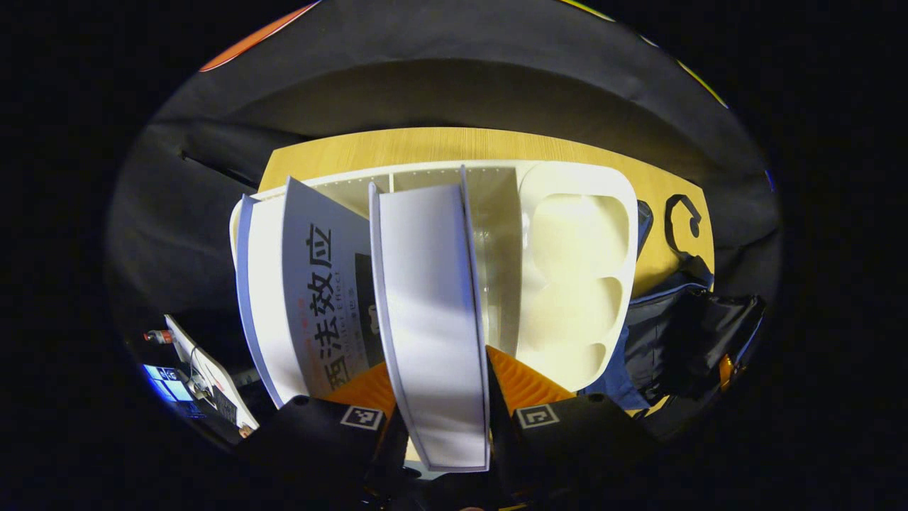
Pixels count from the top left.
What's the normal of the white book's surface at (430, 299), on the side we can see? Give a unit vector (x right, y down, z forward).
[-0.01, -0.11, -0.99]
